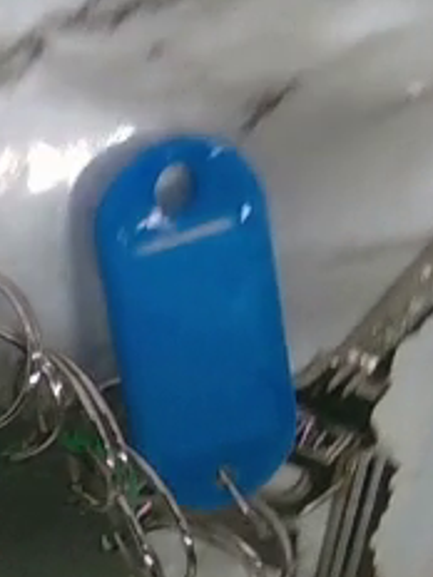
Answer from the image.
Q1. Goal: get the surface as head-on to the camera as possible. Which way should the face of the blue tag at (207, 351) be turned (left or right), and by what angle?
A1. turn it left by 21°

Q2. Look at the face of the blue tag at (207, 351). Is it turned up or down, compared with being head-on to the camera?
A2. down

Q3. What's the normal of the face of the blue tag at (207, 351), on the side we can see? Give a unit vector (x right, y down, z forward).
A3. x=0.34, y=0.26, z=-0.90

